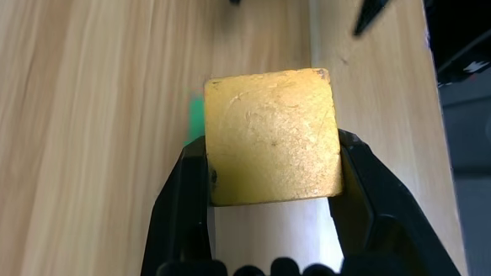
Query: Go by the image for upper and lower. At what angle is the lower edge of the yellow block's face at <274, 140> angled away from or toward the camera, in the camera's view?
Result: toward the camera by 7°
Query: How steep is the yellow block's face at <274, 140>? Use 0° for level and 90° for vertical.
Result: 7°
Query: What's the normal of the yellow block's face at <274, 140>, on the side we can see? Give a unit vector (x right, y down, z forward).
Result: x=-0.02, y=-0.13, z=-0.99
